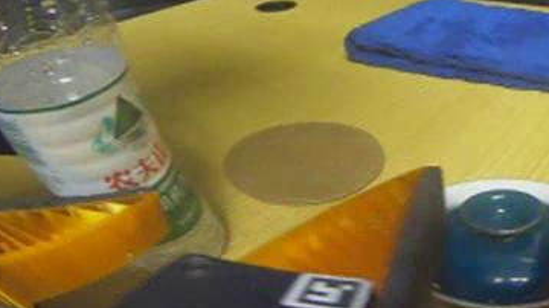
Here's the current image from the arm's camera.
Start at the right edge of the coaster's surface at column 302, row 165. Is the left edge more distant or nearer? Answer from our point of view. More distant
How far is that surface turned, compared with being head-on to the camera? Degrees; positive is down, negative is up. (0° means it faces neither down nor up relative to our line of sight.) -53
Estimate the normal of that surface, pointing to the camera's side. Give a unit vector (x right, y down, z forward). (-0.21, -0.81, -0.55)
